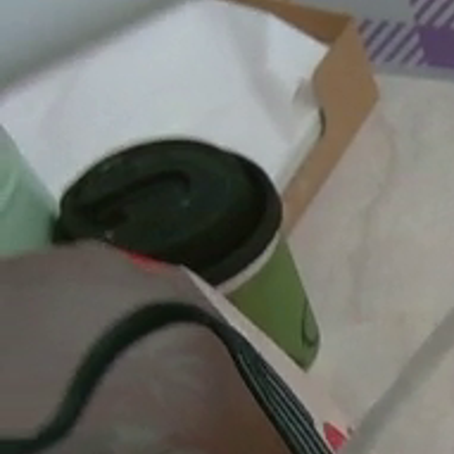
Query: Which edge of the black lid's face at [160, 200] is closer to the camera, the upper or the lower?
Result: Lower.
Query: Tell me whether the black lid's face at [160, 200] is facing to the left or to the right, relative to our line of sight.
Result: Left.
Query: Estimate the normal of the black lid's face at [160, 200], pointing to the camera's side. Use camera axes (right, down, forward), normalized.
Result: x=-0.32, y=-0.68, z=-0.66
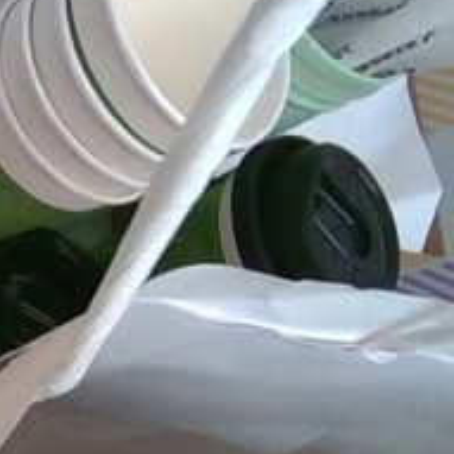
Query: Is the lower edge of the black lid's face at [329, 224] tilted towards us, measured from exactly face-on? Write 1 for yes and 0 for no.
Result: 1
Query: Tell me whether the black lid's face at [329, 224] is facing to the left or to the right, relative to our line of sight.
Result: Right.
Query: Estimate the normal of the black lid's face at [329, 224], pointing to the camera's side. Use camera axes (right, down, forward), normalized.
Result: x=0.80, y=-0.30, z=-0.51
